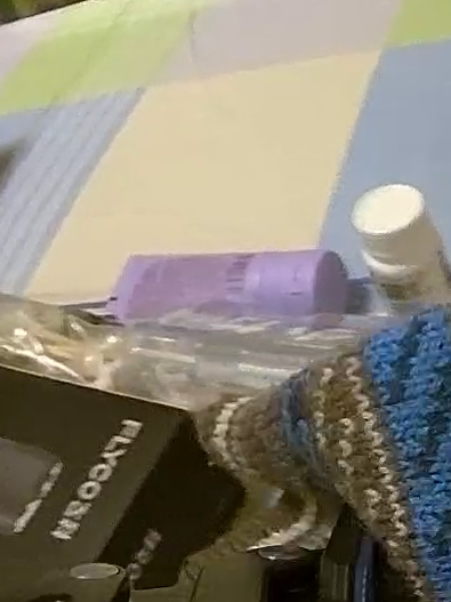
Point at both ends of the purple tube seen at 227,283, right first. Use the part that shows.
347,282 and 108,285
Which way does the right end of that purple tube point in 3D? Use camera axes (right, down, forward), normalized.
x=0.73, y=0.01, z=-0.68
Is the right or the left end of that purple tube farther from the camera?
Left.
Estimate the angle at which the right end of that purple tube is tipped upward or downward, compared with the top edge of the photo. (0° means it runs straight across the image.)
1° up.
